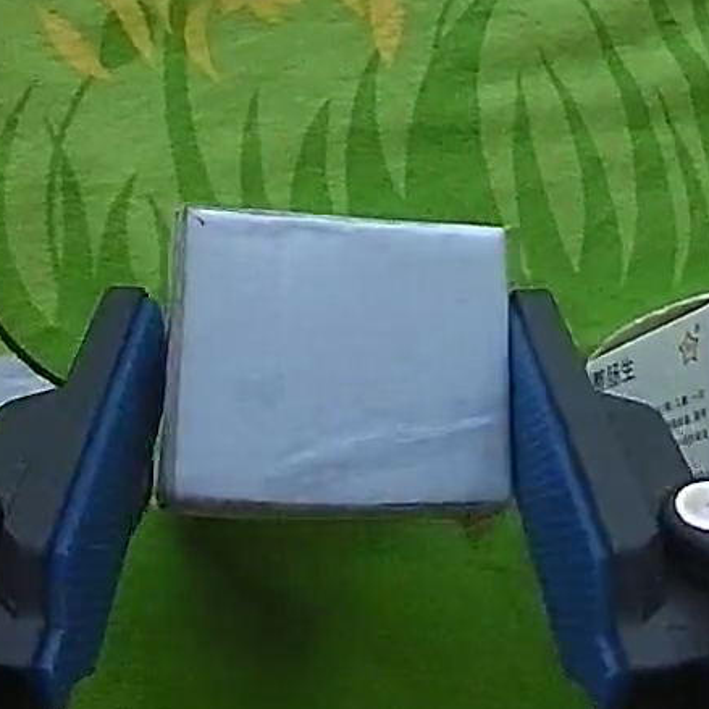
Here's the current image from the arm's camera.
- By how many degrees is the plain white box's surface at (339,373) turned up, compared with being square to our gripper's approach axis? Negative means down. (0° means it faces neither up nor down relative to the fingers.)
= 42
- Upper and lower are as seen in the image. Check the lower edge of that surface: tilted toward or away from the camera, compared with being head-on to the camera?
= Toward
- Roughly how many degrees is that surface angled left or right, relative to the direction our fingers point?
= Right by 11 deg
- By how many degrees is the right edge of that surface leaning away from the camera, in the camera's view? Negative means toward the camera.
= 10
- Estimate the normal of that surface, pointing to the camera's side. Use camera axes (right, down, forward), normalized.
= (0.18, -0.16, -0.97)
